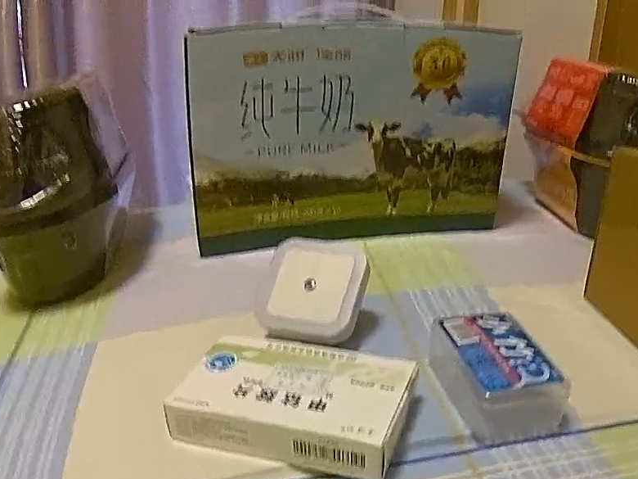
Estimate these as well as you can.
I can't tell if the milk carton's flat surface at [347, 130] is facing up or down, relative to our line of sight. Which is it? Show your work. Normal (right, down, forward): x=0.19, y=0.36, z=-0.91
Result: Down.
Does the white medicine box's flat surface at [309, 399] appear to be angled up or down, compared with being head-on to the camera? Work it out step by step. Normal (right, down, forward): x=-0.03, y=-0.92, z=-0.39
Result: Up.
